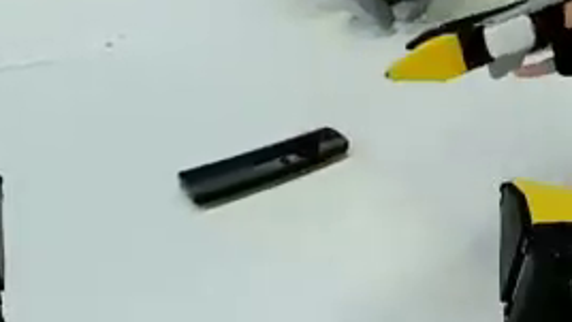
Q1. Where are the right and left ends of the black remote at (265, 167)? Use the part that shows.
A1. (346, 137) and (183, 192)

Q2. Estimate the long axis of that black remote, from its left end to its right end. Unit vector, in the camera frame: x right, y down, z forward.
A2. [0.84, -0.31, 0.46]

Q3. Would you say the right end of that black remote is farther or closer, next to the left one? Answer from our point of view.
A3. farther

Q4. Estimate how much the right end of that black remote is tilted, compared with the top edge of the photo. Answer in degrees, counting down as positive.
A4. -19

